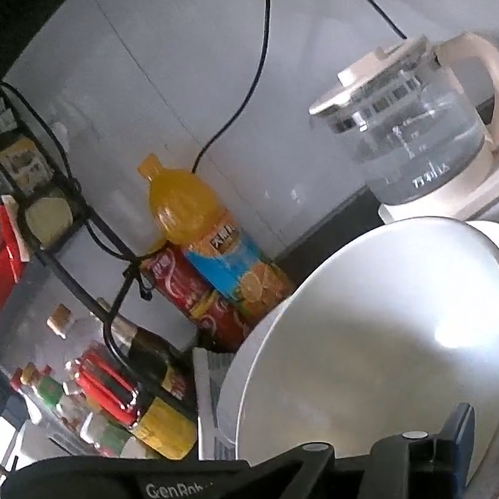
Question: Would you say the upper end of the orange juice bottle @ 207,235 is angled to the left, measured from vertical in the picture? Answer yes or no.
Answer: yes

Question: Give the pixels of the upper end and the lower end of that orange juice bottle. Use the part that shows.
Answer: 148,155 and 272,312

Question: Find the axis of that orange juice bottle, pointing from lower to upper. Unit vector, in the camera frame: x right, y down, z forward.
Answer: (-0.65, -0.75, -0.15)

